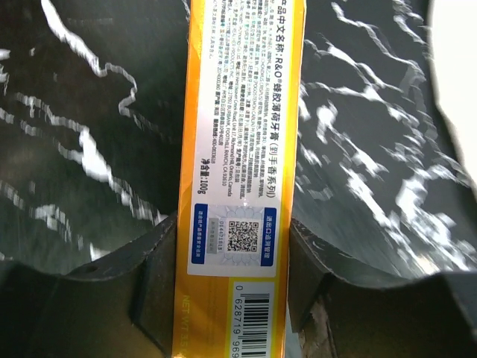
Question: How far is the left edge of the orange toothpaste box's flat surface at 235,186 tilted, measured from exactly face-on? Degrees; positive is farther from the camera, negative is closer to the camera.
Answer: -3

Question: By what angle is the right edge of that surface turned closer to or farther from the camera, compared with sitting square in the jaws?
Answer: farther by 3 degrees

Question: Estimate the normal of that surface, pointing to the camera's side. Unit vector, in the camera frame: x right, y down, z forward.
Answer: (0.06, 0.00, -1.00)

